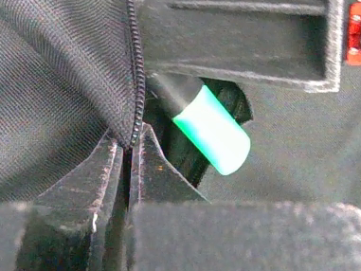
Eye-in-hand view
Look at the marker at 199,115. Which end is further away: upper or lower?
Lower
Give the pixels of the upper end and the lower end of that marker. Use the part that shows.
155,69 and 244,162
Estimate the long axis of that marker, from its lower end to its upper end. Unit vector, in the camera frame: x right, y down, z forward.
x=-0.62, y=-0.61, z=-0.48
